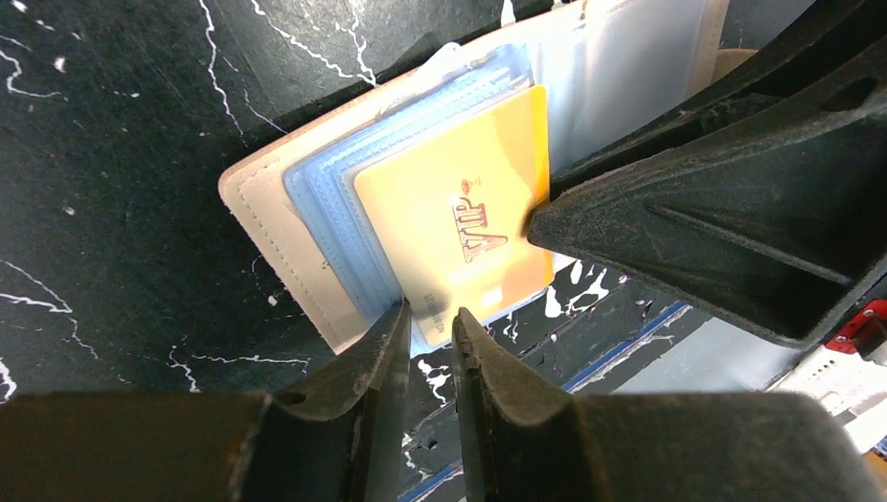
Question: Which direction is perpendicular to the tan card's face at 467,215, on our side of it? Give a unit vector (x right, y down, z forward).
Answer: x=0.41, y=0.57, z=-0.71

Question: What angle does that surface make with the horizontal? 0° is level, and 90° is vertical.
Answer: 5°

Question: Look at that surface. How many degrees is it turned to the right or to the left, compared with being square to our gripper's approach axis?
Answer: 24° right

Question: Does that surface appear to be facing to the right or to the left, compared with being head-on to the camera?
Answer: Right

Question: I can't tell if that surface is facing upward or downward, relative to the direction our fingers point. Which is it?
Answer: Up

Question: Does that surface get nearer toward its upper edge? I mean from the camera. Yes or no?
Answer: Yes

